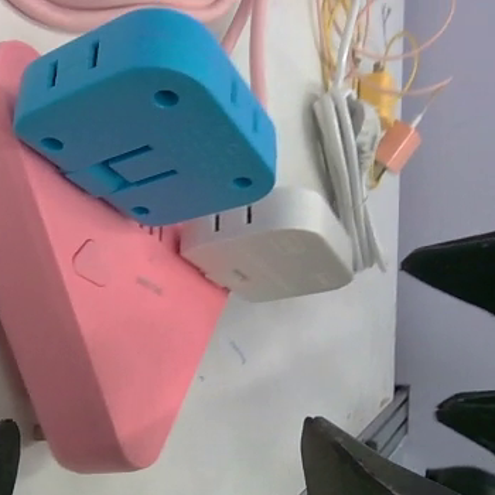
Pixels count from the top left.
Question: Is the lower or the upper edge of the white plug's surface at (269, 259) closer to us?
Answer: the upper edge

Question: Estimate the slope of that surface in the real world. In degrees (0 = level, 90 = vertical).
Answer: 79°

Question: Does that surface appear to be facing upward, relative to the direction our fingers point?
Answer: no

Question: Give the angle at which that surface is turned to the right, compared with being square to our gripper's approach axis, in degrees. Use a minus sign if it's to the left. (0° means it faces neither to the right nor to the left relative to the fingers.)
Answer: -3

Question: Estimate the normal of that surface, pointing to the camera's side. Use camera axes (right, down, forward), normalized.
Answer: [-0.01, 0.87, -0.49]

